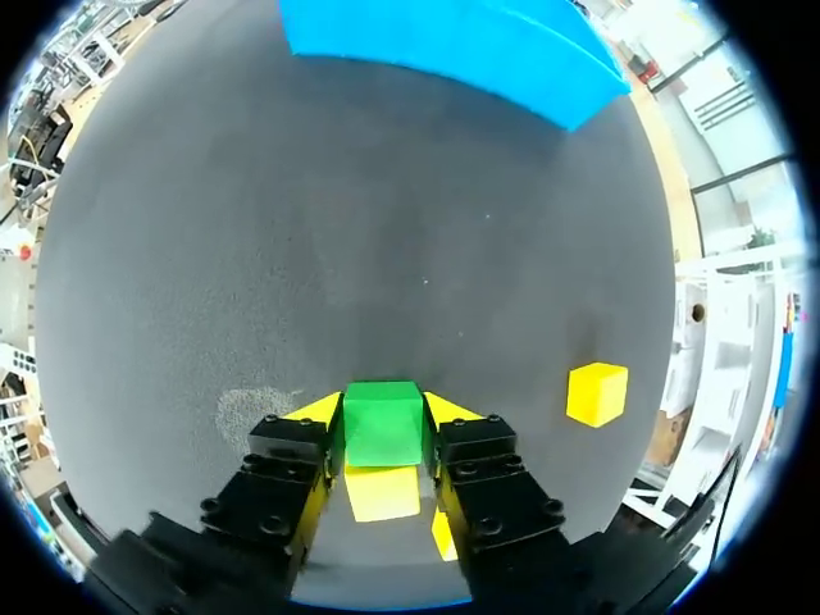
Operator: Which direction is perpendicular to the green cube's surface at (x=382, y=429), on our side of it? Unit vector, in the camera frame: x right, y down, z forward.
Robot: (0.14, -0.07, -0.99)
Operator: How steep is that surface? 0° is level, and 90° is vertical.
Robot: 4 degrees
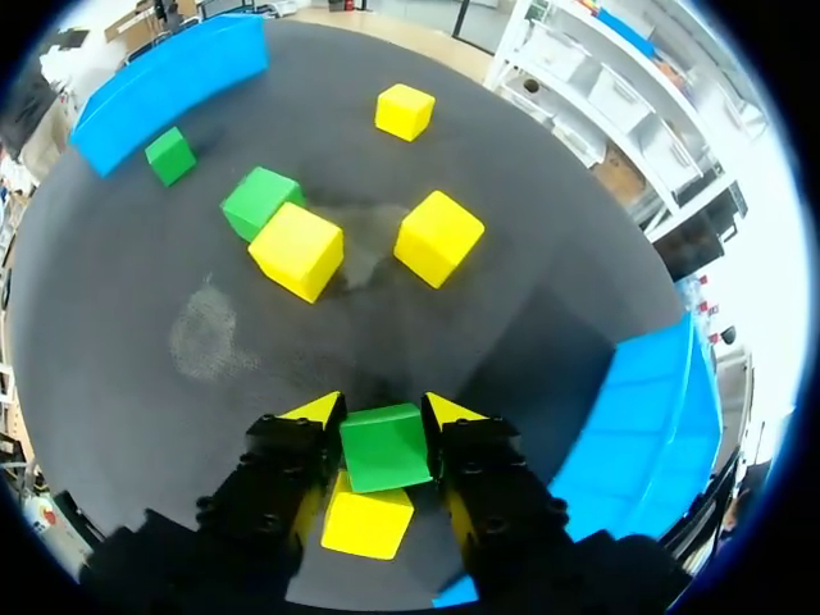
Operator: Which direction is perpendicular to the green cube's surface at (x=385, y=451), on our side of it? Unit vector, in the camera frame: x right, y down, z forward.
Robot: (0.16, -0.29, -0.94)
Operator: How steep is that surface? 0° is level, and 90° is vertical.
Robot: 2 degrees
